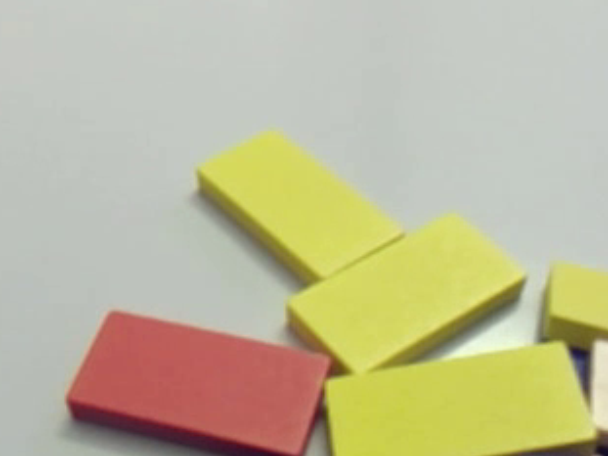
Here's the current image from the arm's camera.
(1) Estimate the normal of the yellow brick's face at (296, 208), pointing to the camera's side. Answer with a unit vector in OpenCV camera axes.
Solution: (0.00, -0.69, -0.72)
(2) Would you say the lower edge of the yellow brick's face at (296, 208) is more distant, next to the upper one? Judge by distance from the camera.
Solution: No.
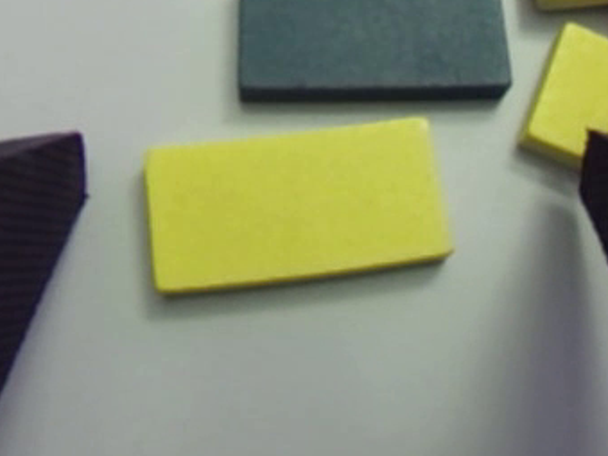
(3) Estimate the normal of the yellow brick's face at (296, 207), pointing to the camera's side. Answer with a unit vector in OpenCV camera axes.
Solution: (0.04, -0.18, -0.98)
